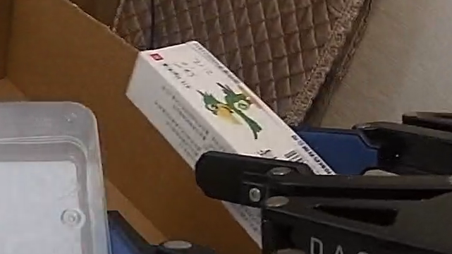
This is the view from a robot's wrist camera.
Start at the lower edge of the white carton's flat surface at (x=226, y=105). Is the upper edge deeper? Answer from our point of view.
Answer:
Yes.
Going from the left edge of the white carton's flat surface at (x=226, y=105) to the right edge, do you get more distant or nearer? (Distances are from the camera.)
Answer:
More distant.
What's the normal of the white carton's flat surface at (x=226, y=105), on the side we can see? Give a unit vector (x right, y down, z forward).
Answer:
x=0.35, y=-0.70, z=-0.62
